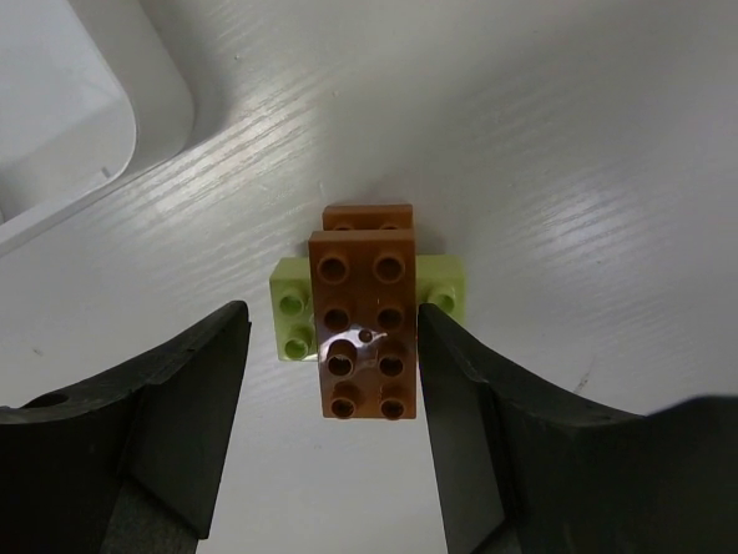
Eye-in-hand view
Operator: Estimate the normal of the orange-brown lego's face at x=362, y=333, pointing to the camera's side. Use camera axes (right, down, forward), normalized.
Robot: (-0.04, 0.41, -0.91)
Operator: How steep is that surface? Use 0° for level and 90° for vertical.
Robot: 0°
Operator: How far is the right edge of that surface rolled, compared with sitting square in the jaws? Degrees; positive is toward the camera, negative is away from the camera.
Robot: 4
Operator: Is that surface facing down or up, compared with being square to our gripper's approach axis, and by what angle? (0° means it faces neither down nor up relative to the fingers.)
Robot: 29° up
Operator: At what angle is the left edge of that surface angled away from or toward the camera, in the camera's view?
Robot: 4° away
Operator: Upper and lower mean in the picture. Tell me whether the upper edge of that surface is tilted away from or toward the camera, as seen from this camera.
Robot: toward
